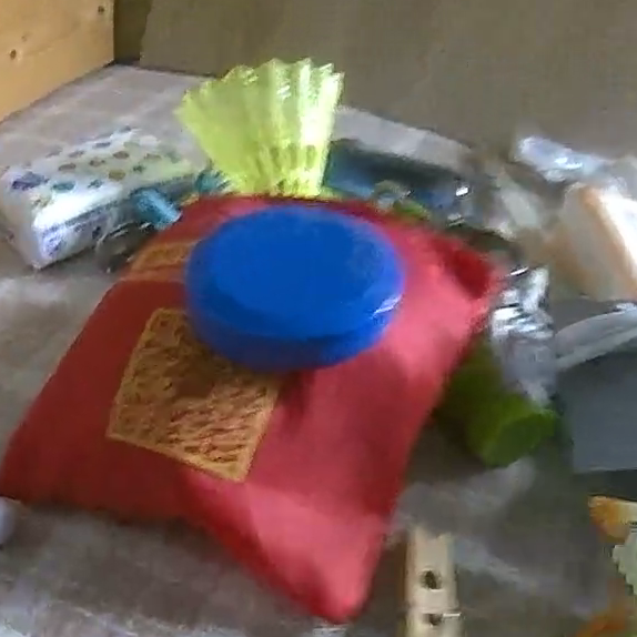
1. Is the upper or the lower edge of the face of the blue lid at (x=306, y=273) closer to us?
The lower edge.
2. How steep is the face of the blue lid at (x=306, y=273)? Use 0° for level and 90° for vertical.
12°.
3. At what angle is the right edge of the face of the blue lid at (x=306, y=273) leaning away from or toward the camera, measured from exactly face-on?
Away from the camera by 3°.
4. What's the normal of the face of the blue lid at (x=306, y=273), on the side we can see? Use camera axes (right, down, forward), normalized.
(0.05, -0.66, -0.75)
